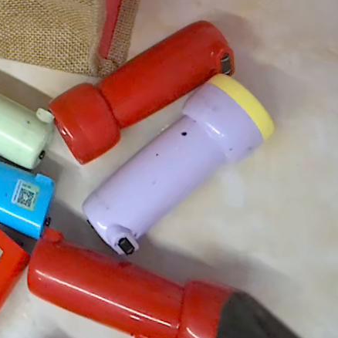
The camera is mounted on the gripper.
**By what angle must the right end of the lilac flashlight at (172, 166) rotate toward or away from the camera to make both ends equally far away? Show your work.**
Ends: right (252, 94); left (97, 233)
Axis, left to right (right, down, forward): x=0.75, y=-0.66, z=0.09
Result: turn it toward the camera by 6 deg

